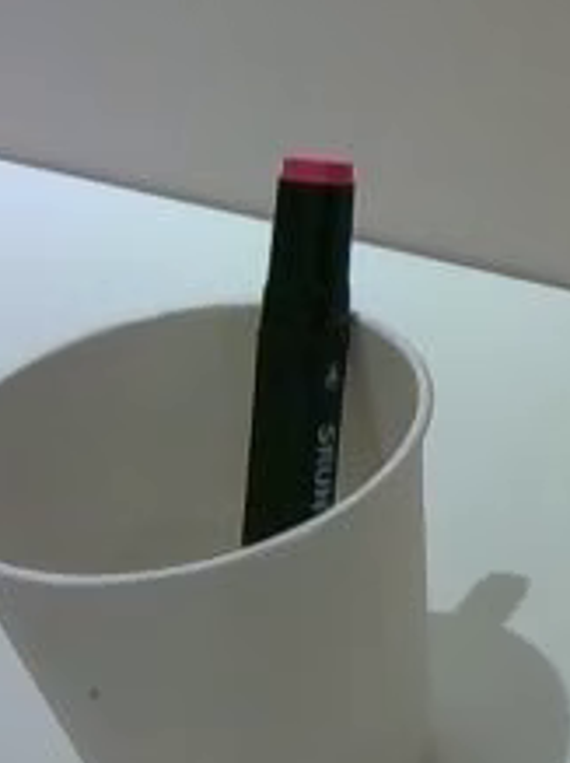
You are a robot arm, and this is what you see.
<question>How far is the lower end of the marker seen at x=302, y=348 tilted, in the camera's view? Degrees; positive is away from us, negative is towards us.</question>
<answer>6</answer>
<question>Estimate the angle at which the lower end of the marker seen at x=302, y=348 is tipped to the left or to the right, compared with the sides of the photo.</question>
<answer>5° to the left</answer>
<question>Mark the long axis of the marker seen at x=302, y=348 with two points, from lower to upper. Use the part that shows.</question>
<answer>x=286, y=543 and x=319, y=157</answer>
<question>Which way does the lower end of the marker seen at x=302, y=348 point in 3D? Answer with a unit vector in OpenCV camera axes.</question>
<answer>(-0.05, 0.99, 0.12)</answer>
